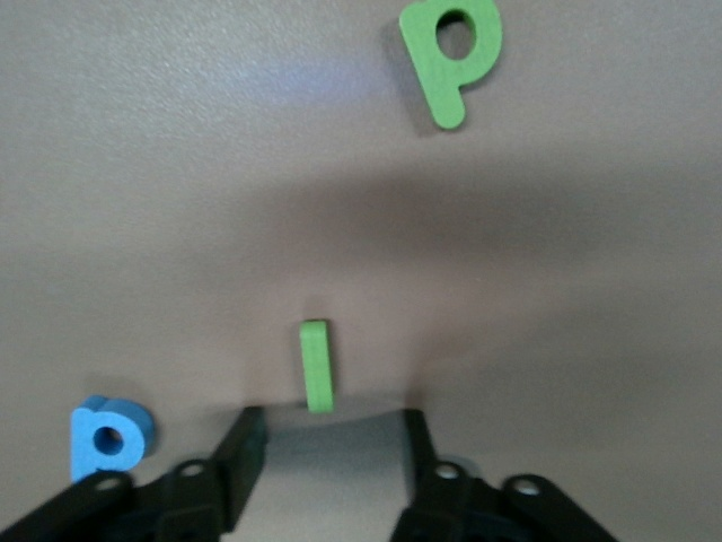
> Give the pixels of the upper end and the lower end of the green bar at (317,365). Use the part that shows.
(313,320) and (321,412)
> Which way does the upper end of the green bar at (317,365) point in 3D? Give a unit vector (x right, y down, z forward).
(-0.05, -0.96, -0.26)
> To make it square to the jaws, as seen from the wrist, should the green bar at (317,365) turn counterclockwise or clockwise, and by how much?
Turn it 2° clockwise
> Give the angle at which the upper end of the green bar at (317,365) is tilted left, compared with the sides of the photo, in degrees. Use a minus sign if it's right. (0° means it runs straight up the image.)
5
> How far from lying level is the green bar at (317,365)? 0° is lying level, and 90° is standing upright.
1°
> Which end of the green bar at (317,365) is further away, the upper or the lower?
Lower
